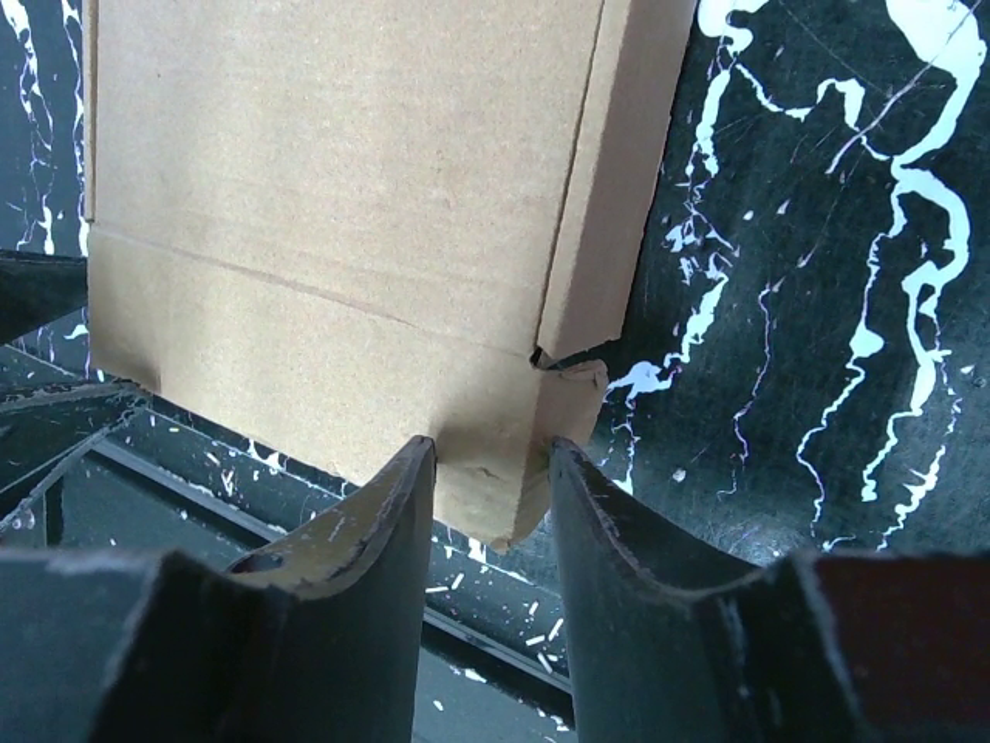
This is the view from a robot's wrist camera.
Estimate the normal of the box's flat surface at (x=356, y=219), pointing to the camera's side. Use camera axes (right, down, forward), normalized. (-0.48, 0.13, -0.87)
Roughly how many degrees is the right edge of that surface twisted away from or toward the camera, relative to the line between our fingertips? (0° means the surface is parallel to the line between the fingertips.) Toward by 28 degrees
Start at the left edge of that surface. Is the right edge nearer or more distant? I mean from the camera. Nearer
